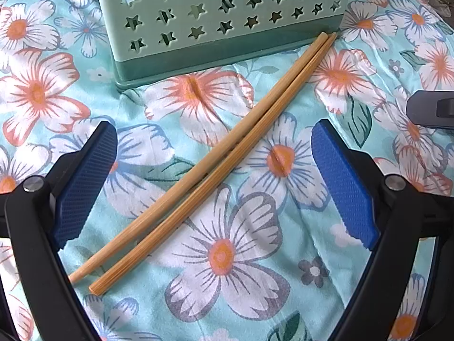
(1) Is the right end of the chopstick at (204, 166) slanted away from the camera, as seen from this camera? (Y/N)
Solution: Y
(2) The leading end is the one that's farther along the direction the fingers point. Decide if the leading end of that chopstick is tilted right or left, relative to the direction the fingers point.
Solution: right
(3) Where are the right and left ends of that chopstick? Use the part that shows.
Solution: (326, 34) and (70, 281)
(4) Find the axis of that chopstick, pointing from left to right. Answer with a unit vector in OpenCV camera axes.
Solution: [0.65, -0.70, 0.32]
